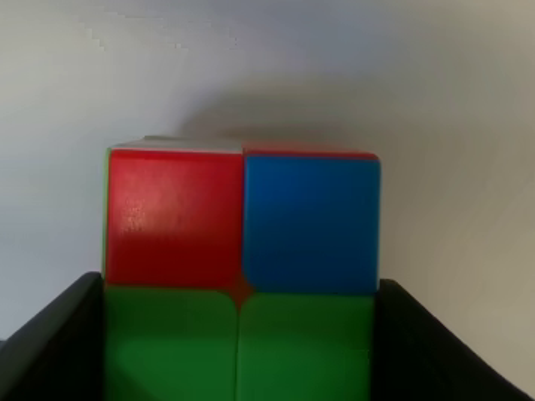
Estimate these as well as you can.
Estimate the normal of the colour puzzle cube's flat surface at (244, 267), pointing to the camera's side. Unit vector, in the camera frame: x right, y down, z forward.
(0.05, 0.07, -1.00)
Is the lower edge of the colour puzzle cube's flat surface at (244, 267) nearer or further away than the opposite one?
Further away
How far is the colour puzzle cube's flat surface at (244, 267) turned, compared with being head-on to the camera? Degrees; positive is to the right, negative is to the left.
1
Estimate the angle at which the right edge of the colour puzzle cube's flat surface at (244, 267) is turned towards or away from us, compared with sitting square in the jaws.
0 deg
